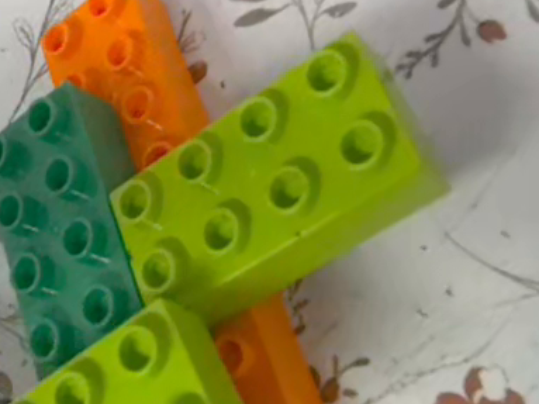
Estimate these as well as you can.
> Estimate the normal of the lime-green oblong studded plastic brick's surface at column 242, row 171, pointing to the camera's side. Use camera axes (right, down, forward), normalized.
(-0.35, -0.20, -0.91)
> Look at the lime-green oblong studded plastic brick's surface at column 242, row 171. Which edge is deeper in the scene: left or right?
Left.
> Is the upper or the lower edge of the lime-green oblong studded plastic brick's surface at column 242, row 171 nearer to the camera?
Lower.
